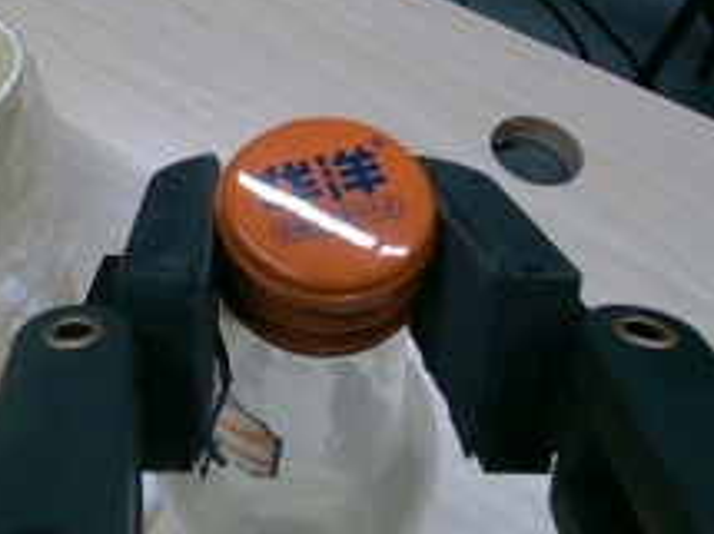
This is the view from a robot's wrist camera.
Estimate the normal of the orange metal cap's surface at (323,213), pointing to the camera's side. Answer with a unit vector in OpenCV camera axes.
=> x=0.12, y=-0.56, z=-0.82
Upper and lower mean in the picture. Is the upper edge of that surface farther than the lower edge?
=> yes
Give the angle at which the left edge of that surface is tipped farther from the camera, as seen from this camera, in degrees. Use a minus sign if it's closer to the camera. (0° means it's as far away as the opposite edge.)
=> -6
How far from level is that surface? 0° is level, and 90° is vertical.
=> 3°
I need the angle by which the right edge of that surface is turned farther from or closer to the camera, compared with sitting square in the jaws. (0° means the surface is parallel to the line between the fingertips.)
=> 0°
